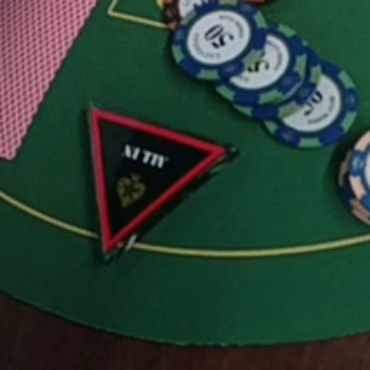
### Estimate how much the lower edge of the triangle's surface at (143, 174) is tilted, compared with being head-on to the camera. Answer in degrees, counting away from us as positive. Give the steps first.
Normal (right, down, forward): x=-0.21, y=-0.21, z=-0.95
Result: -14

